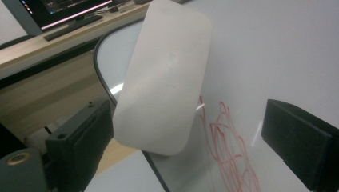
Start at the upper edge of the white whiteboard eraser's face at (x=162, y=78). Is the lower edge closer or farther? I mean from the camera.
closer
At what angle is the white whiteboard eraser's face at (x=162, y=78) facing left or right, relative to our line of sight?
4° right
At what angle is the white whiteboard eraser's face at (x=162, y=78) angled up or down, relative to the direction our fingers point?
25° up
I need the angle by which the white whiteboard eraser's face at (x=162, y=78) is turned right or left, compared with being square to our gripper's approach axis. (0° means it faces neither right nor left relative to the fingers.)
7° right
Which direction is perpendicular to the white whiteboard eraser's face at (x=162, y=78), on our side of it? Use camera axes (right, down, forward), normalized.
(0.11, -0.13, -0.99)
